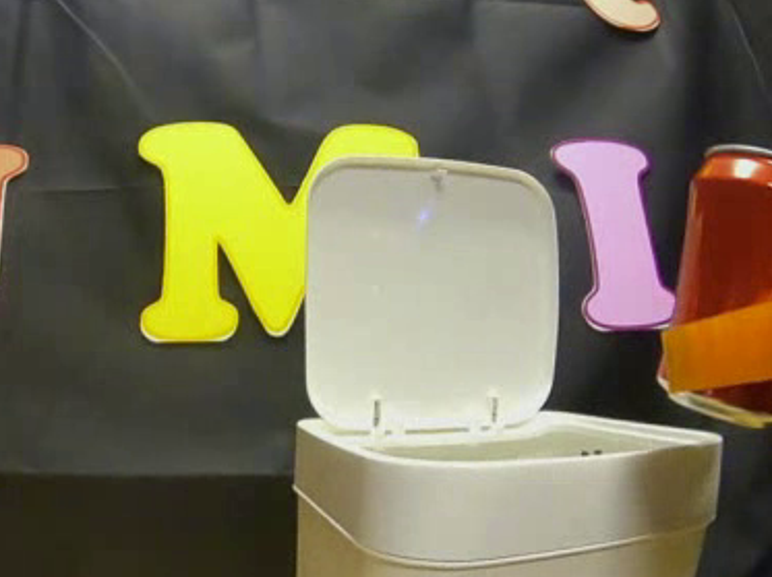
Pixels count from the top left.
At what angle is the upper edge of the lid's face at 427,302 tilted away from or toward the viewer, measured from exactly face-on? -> away by 2°
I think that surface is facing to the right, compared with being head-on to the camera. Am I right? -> yes
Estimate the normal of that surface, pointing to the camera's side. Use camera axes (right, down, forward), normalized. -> (0.31, -0.06, -0.95)
